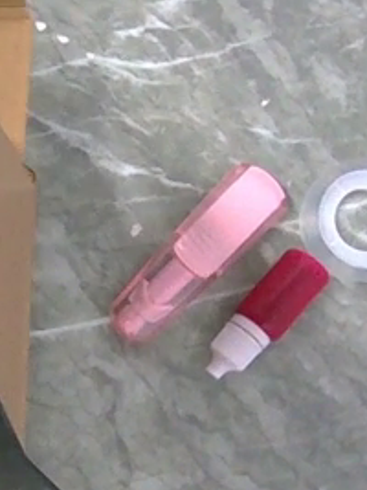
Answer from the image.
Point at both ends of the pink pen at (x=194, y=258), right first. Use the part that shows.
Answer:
(x=275, y=178) and (x=118, y=334)
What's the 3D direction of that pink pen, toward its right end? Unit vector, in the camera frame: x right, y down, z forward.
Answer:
(0.69, -0.70, 0.19)
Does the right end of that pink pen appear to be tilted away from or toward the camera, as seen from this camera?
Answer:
away
